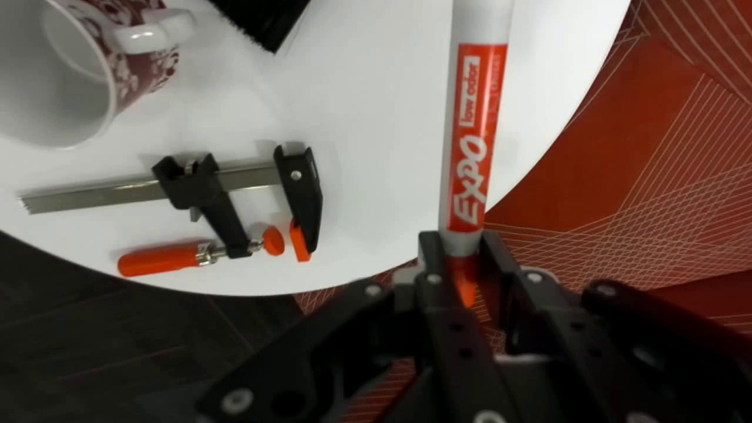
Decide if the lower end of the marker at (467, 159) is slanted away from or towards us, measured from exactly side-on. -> Away from us.
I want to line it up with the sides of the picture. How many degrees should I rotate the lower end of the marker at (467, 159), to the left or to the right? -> Turn it to the right by 5 degrees.
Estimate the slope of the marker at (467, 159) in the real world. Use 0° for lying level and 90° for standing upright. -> 9 degrees.
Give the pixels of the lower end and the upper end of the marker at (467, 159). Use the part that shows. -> (455, 304) and (480, 0)
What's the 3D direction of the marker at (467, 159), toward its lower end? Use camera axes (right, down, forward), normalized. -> [0.02, 0.90, 0.44]
